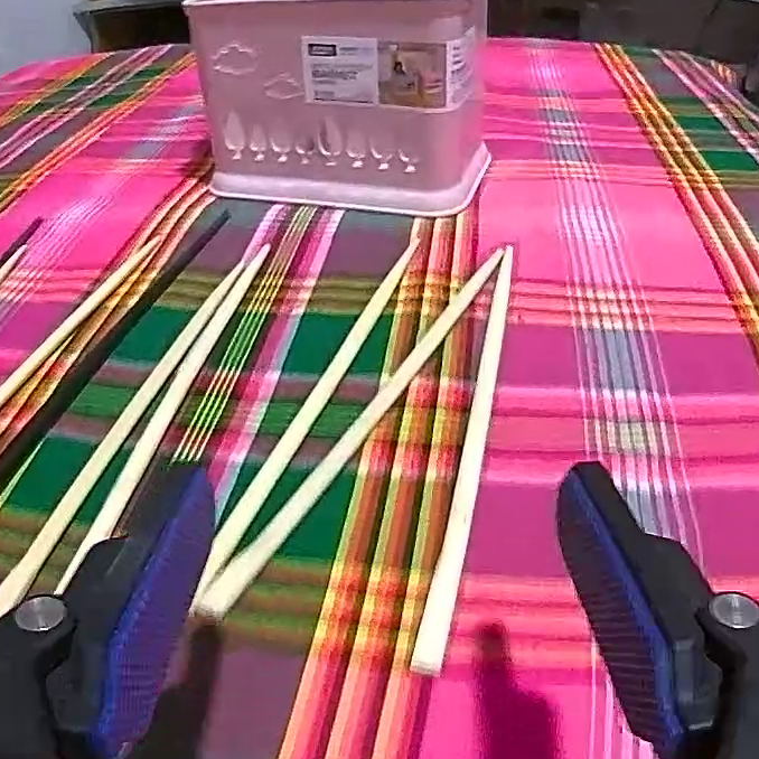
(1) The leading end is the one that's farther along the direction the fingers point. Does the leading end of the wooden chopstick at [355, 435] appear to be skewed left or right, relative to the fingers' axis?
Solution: right
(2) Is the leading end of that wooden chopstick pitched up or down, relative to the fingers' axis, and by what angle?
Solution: 22° up
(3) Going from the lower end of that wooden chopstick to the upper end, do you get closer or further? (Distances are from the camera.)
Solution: further
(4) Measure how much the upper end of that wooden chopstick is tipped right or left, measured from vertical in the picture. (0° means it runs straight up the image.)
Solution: 39° right
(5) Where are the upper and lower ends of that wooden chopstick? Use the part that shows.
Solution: [504, 247] and [203, 617]
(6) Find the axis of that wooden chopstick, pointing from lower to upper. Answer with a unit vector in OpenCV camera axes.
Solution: (0.50, -0.60, 0.63)
